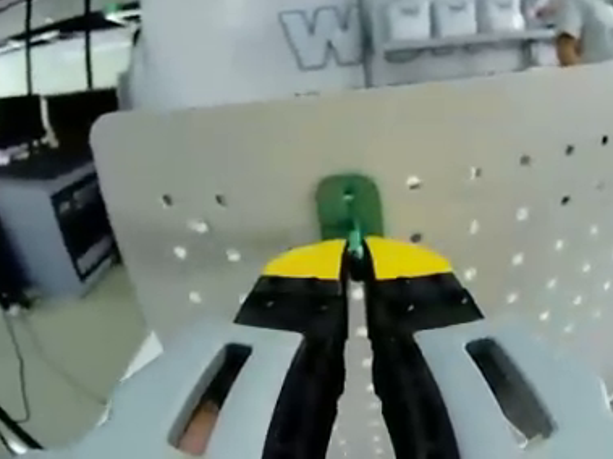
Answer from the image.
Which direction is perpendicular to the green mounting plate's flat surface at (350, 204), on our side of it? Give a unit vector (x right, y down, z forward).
[-0.13, 0.39, -0.91]
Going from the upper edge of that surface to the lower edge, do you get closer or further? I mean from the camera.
Further
